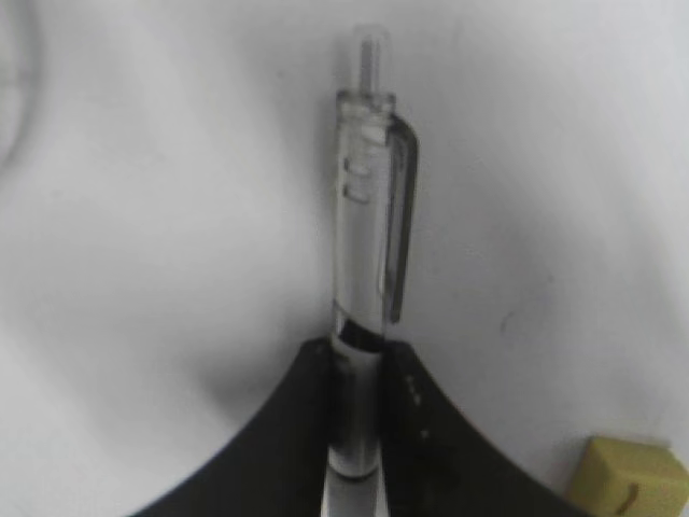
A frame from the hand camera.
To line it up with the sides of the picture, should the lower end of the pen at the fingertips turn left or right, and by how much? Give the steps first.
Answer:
Ends: lower 353,478; upper 380,26
Result: Turn it right by 3 degrees.
